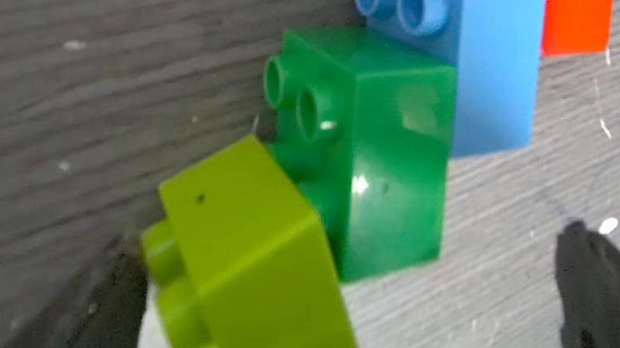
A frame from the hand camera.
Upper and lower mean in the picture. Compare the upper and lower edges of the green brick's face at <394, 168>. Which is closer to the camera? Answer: The upper edge
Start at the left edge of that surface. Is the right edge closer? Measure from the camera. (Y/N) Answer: N
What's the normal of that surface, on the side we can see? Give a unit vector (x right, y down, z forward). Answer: x=0.33, y=0.44, z=-0.84
